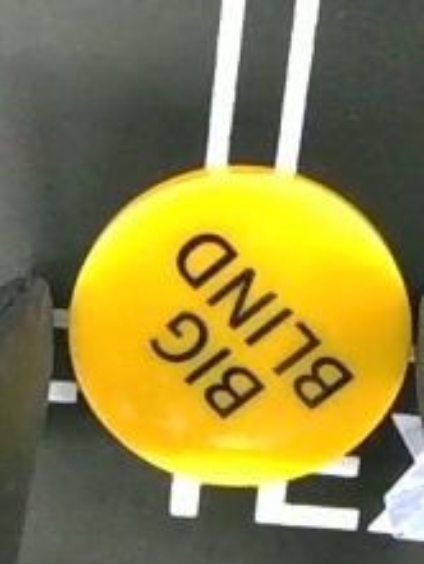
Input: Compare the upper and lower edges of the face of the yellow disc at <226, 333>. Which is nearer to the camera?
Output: the upper edge
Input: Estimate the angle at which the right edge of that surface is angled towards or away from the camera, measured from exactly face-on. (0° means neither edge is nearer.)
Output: 1° towards the camera
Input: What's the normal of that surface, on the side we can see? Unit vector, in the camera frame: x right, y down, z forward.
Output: x=-0.03, y=0.26, z=-0.97
